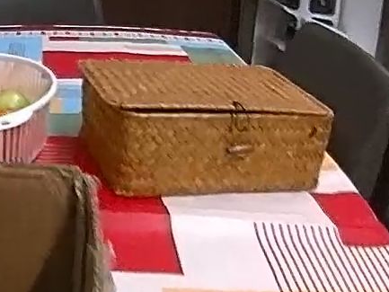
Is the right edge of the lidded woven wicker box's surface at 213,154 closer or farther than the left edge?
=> Farther.
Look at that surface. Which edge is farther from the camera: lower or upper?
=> Lower.
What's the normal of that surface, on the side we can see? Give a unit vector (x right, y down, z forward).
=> [0.38, 0.40, -0.83]
